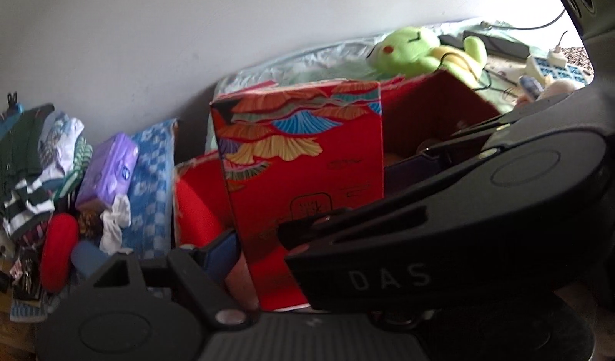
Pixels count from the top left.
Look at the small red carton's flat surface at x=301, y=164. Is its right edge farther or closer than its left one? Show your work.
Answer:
Normal (right, down, forward): [0.18, 0.32, -0.93]
Result: Farther.
